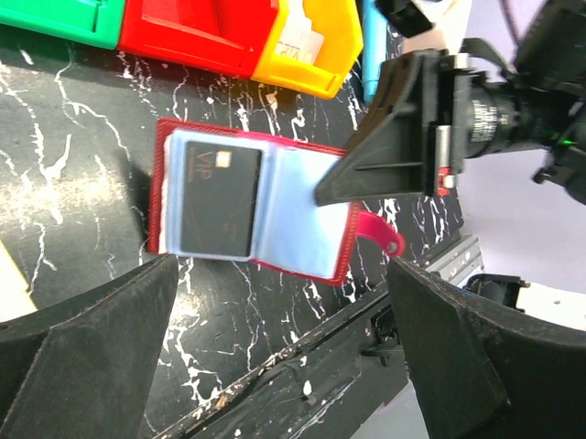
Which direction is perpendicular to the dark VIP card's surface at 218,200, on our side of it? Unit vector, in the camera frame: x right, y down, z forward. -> (0.19, 0.37, -0.91)
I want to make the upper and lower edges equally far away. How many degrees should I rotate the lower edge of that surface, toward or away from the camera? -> turn it 19 degrees toward the camera
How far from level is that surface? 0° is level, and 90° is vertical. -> 42 degrees
